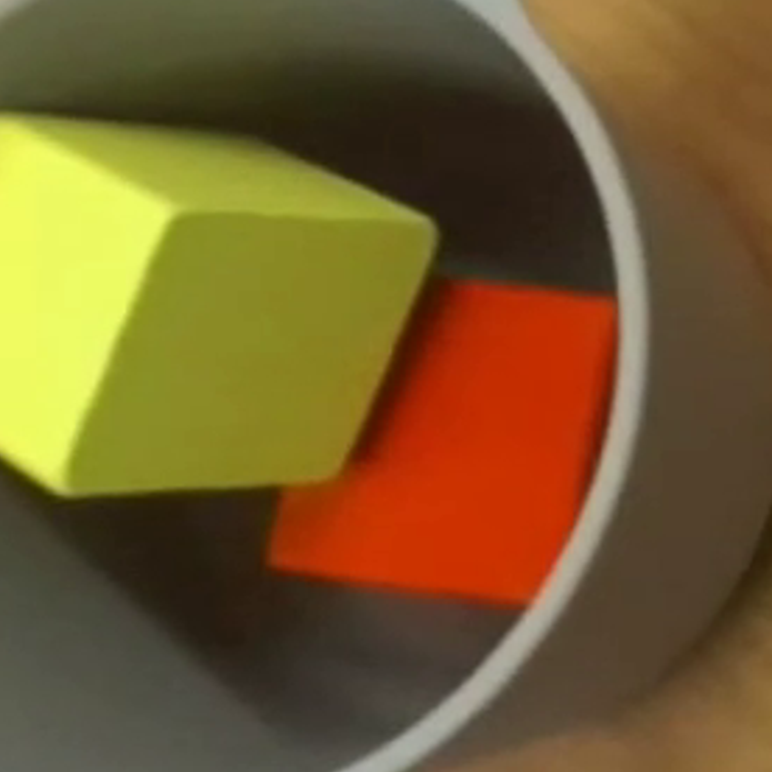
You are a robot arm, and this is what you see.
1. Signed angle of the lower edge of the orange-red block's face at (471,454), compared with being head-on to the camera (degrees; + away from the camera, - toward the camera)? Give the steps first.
Normal (right, down, forward): (-0.46, -0.14, -0.88)
Result: -7
